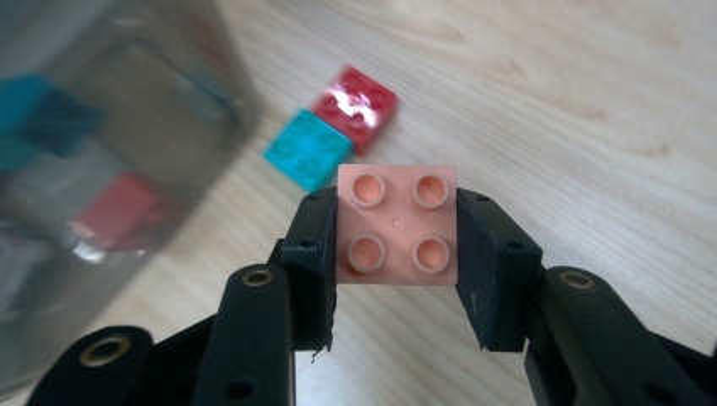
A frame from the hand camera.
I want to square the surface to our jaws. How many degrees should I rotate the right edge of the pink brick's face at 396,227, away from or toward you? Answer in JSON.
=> {"turn": "away", "degrees": 2}
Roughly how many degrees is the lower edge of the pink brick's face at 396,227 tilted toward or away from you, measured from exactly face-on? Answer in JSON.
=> {"direction": "toward", "degrees": 4}
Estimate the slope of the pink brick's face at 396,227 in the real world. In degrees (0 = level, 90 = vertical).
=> 8 deg
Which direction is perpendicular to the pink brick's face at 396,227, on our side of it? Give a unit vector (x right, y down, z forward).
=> x=-0.03, y=-0.13, z=-0.99
